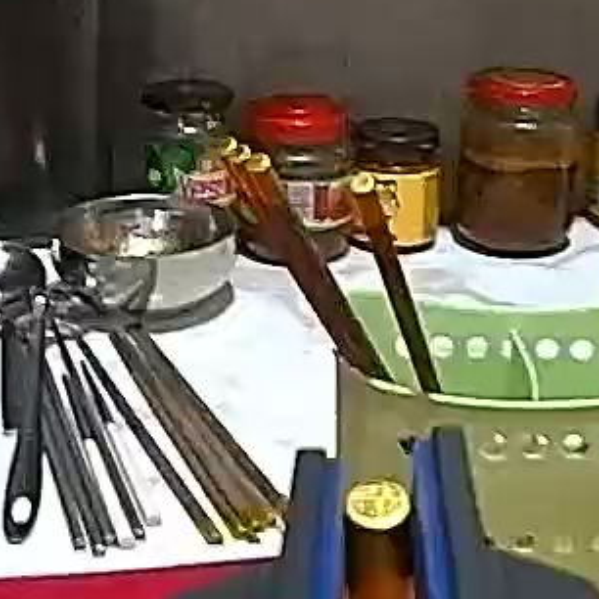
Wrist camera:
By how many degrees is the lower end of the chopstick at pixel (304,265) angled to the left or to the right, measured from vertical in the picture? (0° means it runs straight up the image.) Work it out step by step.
Ends: lower (375,382); upper (233,147)
Result: 31° to the right

